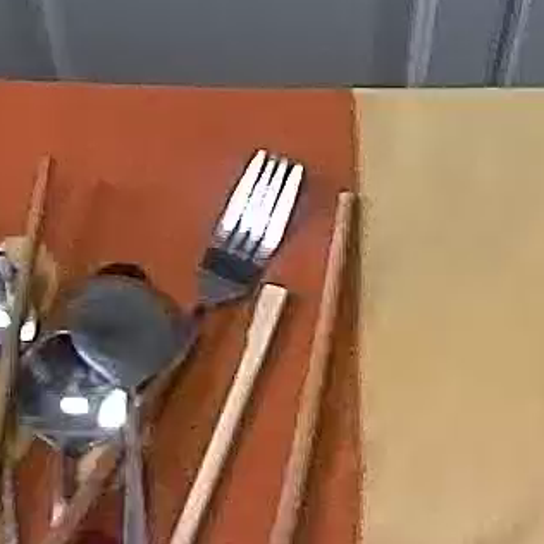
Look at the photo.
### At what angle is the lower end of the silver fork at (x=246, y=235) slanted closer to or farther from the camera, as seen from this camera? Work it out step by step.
Ends: lower (x=206, y=313); upper (x=285, y=157)
Axis, upper to lower (right, down, forward): [-0.39, 0.83, -0.40]
Result: 25 degrees closer

